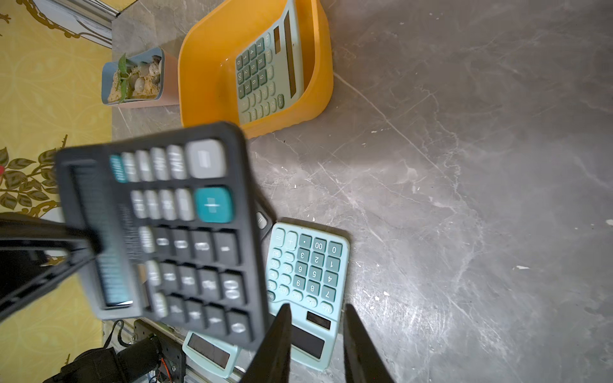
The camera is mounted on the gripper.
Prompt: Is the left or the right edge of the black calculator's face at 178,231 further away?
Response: the left edge

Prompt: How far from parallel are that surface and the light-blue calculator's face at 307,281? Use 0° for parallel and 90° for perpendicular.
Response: 19 degrees

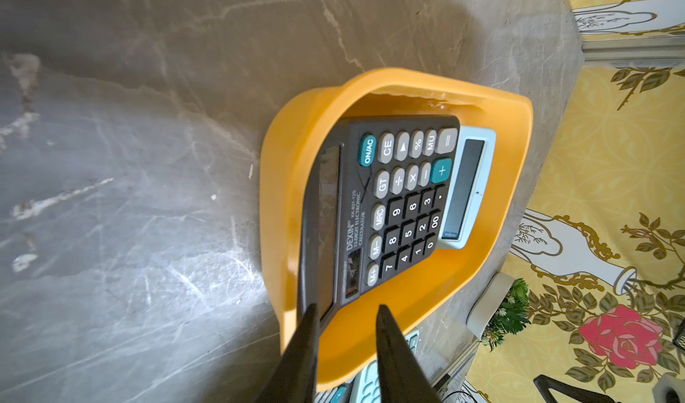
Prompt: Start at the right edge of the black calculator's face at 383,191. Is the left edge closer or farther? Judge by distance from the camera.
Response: closer

